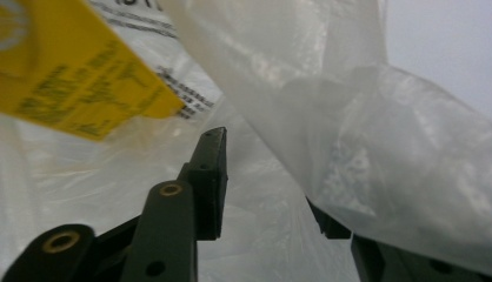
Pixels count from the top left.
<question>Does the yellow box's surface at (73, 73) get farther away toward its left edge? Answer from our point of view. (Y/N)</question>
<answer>N</answer>
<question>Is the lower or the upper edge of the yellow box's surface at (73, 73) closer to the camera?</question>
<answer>Upper.</answer>
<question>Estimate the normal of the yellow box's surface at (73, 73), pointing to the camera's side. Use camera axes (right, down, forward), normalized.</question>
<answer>x=0.71, y=0.68, z=-0.19</answer>
